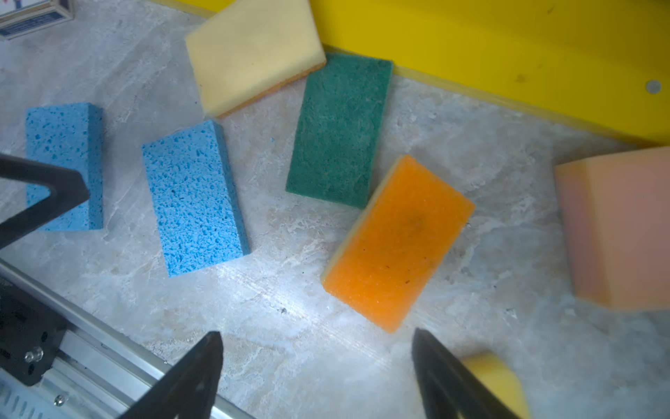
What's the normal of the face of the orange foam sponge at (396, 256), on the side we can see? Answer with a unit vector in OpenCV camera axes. [0.06, 0.02, -1.00]
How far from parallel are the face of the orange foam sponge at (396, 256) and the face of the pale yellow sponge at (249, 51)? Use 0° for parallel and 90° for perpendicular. 15 degrees
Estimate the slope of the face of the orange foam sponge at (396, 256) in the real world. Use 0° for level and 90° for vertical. 7 degrees
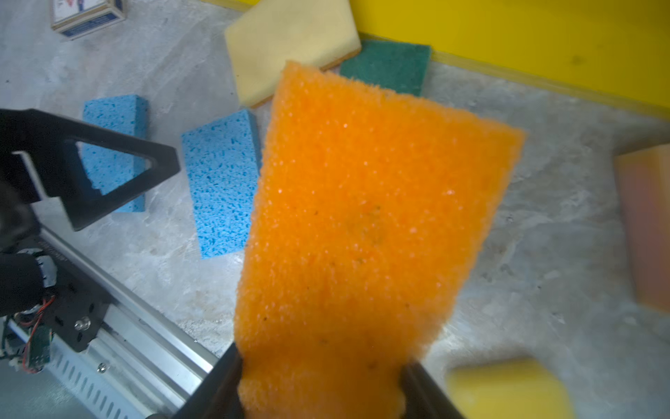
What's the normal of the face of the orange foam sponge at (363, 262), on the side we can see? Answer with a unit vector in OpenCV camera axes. [0.00, 0.13, -0.99]
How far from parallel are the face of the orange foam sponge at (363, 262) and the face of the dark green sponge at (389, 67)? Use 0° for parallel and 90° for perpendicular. 15 degrees
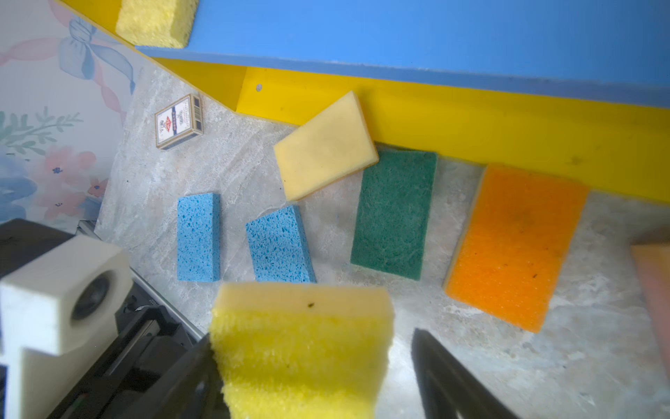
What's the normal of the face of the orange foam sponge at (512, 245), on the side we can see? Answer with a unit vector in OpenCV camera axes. [-0.35, -0.10, -0.93]
